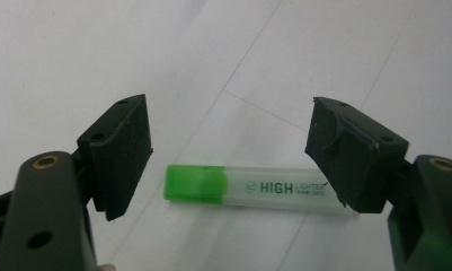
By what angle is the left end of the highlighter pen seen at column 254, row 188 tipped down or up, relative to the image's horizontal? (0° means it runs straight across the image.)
up by 4°
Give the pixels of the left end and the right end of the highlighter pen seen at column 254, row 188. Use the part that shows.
column 165, row 181 and column 355, row 194
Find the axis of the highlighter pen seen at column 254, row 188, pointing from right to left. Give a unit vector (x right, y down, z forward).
[-0.99, -0.03, 0.17]
